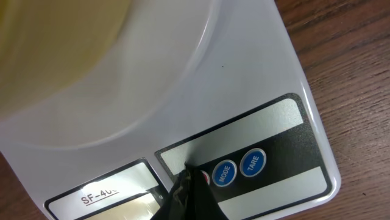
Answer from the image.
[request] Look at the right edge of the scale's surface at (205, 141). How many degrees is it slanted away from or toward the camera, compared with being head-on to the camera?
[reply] 2 degrees toward
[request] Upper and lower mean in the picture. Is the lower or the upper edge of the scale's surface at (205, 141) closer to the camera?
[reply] upper
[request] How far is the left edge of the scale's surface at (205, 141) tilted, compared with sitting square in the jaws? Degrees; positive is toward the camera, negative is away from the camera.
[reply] -4
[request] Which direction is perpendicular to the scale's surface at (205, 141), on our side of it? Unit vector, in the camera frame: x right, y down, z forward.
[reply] x=-0.08, y=0.27, z=-0.96
